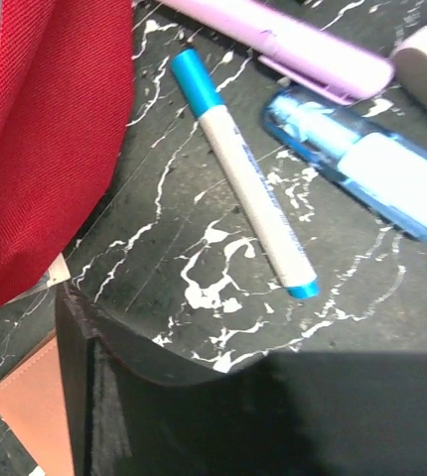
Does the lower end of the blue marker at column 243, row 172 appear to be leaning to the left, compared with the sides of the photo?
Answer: No
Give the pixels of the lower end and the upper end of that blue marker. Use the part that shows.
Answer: column 308, row 297 and column 180, row 54
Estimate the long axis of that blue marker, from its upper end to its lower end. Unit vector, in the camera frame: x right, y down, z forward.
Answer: (0.42, 0.91, 0.07)
